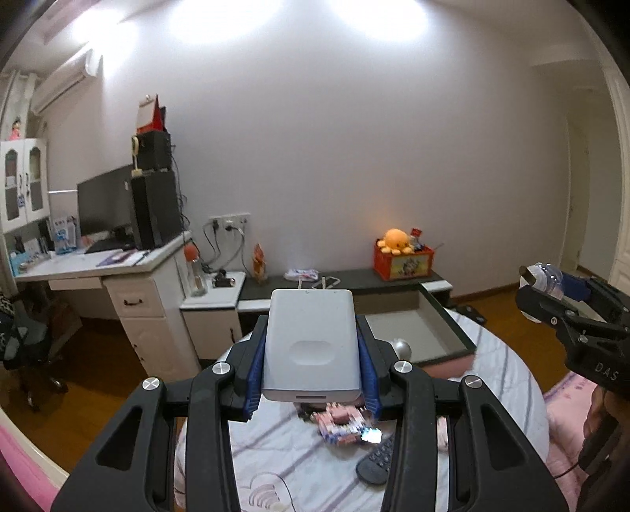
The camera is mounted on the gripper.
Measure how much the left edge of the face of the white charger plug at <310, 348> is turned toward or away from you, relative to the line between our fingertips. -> Away by 2 degrees
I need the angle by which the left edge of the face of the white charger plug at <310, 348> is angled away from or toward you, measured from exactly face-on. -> Away by 1 degree
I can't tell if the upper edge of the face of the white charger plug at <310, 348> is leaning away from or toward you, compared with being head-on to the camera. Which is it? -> Away
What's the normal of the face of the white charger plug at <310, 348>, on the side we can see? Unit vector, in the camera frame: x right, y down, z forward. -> (0.00, -0.69, -0.72)
